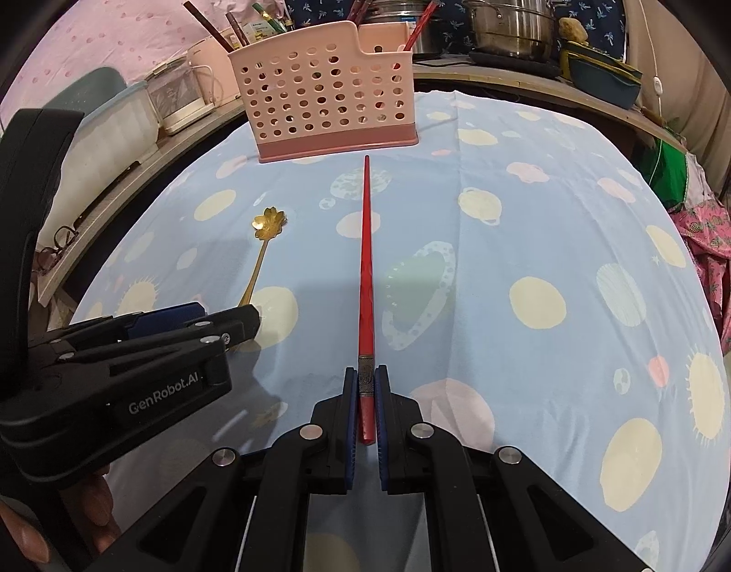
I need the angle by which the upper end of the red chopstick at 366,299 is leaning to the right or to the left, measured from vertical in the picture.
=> 0 deg
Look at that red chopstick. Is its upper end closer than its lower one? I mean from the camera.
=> No
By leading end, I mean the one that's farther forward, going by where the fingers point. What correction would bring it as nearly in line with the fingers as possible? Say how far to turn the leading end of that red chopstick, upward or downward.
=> Turn it 40 deg down
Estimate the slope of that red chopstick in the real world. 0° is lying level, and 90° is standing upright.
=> 1 deg
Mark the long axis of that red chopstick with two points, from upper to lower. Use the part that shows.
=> 366,155 and 366,444
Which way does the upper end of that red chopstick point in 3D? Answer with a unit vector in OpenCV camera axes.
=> [0.00, -0.77, 0.64]
